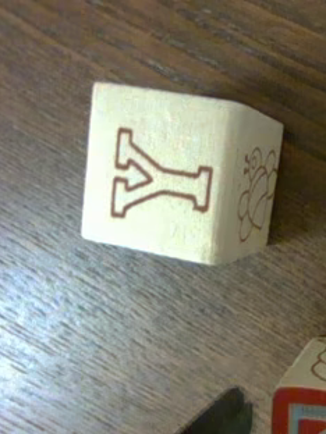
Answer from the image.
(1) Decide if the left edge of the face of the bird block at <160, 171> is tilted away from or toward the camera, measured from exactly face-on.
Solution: Away.
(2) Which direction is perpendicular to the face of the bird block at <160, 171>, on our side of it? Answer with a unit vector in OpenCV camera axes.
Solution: x=-0.53, y=0.06, z=-0.85
